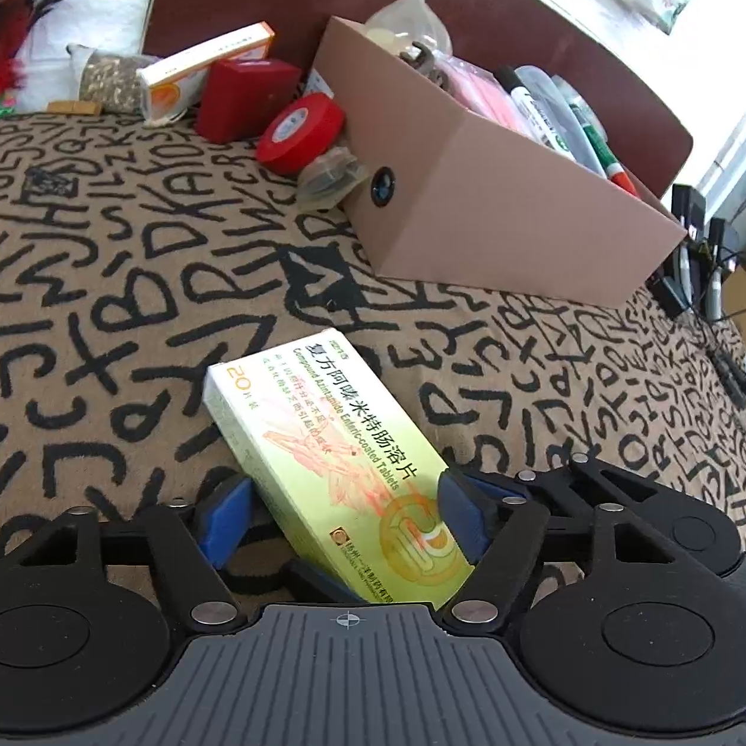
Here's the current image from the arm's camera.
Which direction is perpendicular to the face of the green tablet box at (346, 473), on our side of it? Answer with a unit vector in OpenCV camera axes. x=0.32, y=-0.58, z=-0.75
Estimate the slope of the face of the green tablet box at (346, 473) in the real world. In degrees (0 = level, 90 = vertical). 4 degrees
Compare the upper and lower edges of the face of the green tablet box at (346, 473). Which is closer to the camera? the lower edge
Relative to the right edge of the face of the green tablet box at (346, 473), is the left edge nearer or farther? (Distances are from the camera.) nearer
